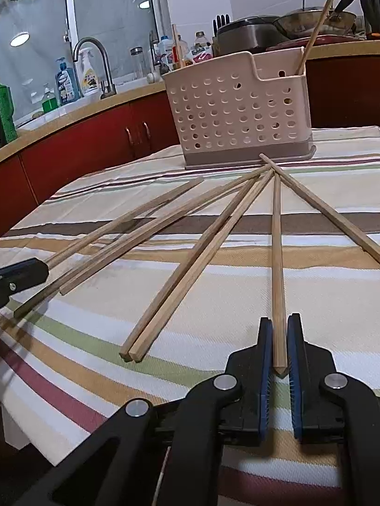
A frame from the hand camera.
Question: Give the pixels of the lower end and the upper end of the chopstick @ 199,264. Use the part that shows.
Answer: 133,360 and 272,171

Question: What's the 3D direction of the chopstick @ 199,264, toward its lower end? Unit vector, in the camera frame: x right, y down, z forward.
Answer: x=-0.49, y=0.60, z=-0.63

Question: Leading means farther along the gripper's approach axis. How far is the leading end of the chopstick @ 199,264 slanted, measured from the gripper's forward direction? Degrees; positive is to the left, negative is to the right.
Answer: -18

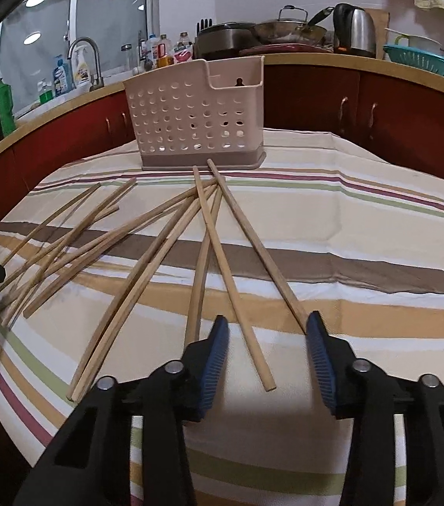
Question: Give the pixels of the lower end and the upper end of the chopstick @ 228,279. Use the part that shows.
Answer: 271,390 and 192,166

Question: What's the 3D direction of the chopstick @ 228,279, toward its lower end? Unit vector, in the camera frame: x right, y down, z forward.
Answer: x=0.23, y=0.66, z=-0.71

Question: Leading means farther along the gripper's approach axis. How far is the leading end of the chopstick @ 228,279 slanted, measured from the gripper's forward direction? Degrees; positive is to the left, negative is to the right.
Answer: 24

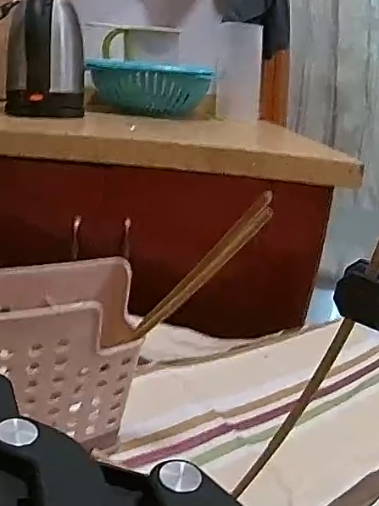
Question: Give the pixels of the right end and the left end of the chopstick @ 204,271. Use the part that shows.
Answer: 275,197 and 128,341

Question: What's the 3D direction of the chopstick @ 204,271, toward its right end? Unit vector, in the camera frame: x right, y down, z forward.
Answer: x=0.70, y=-0.68, z=-0.22

